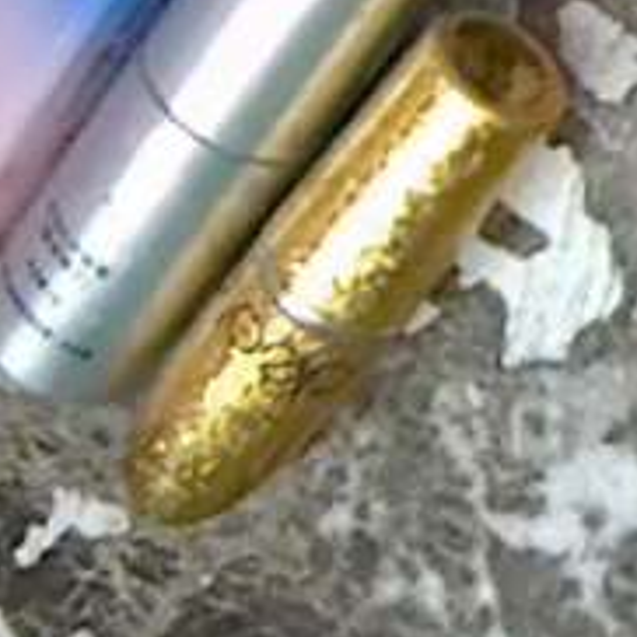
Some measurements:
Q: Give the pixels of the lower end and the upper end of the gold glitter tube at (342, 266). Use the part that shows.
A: (152, 524) and (518, 28)
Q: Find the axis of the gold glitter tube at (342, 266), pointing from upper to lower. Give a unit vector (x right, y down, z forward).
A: (-0.47, 0.64, 0.60)
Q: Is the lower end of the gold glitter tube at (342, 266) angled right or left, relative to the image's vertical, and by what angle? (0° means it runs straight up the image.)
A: 36 degrees left
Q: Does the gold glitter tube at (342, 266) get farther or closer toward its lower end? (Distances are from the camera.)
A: farther
